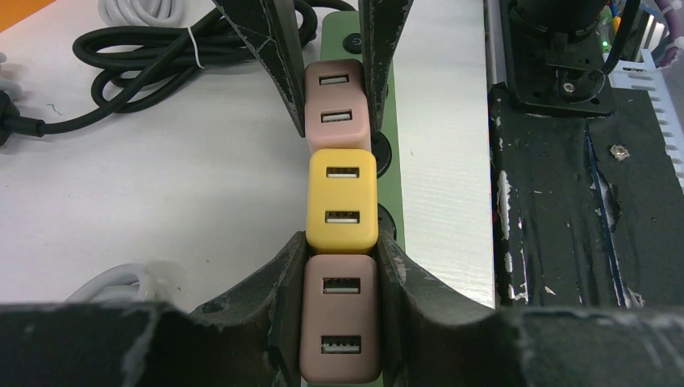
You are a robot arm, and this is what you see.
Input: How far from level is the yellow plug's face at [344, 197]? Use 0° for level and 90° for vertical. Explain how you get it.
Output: Normal (right, down, forward): (-0.02, -0.41, -0.91)
Up: (-0.01, -0.46, -0.89)
Result: 4°
